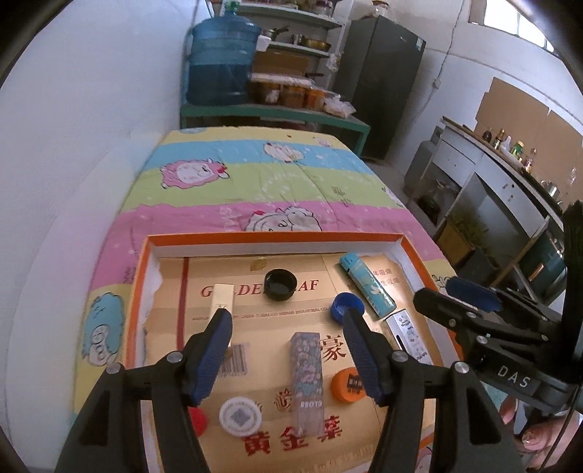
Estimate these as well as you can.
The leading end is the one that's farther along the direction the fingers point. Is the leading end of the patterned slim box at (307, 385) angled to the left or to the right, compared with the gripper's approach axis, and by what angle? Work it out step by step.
Ends: upper (303, 331); lower (311, 437)
Axis, lower to upper (right, down, forward): (-0.05, -0.73, 0.69)
Fingers: (-0.02, -0.19, 0.98)
Result: 3 degrees left
